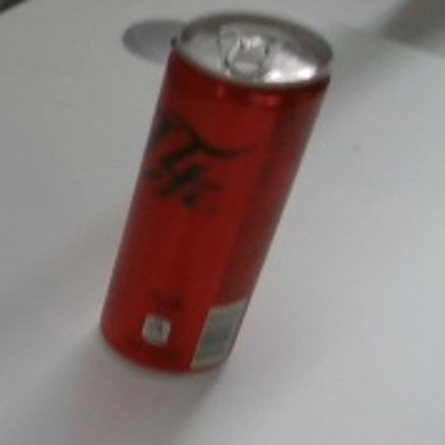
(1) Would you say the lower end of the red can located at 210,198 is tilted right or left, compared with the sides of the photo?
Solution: Left
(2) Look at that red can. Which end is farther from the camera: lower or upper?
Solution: Lower
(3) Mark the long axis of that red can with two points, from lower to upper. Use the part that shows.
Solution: 159,368 and 264,16
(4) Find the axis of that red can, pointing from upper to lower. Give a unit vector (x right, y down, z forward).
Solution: x=-0.22, y=0.83, z=0.51
